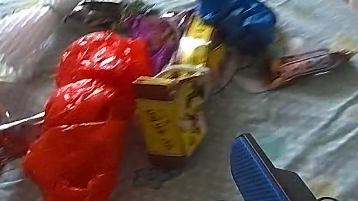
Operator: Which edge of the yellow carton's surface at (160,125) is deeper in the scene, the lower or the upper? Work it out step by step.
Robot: Normal (right, down, forward): x=-0.31, y=0.50, z=-0.81
Result: the lower edge
